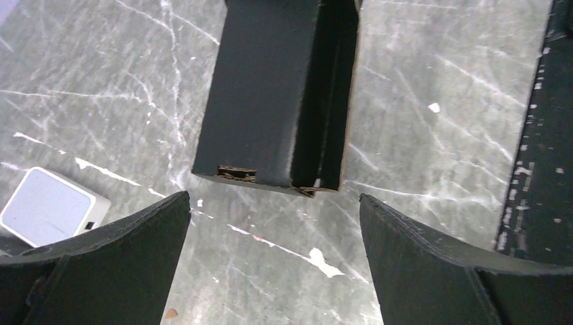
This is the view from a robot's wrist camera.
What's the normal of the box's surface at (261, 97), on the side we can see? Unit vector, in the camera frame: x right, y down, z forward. (-0.51, -0.20, -0.84)
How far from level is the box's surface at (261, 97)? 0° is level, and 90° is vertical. 20°
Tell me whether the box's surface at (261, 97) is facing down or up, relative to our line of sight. up
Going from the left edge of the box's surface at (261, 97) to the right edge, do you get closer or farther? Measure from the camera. closer
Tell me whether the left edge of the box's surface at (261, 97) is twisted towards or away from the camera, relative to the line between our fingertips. away from the camera
